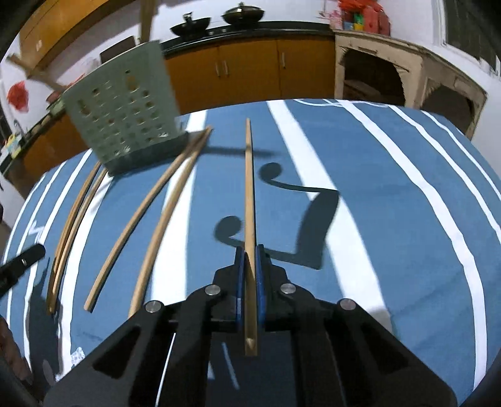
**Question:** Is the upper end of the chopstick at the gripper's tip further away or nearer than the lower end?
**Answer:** further away

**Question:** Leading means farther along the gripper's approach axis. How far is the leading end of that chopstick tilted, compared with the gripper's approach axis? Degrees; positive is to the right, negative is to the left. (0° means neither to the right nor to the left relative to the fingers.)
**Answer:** -1

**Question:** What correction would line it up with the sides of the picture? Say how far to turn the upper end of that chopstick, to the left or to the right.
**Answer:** turn it 1° to the right

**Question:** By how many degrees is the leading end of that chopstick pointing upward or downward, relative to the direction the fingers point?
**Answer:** 34° upward

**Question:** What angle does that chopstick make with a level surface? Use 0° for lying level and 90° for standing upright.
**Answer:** 2°

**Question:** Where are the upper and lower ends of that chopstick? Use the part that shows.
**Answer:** x=248, y=118 and x=252, y=356

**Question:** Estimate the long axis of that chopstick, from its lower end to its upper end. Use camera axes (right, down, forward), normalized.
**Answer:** x=-0.01, y=-0.75, z=0.66

